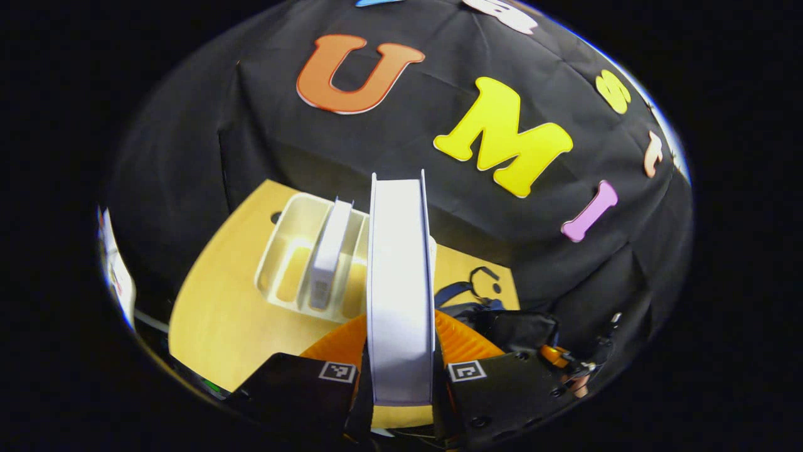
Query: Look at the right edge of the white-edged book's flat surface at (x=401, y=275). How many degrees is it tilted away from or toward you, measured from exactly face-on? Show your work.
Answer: Normal (right, down, forward): x=-0.02, y=-0.46, z=-0.89
Result: 1° toward me
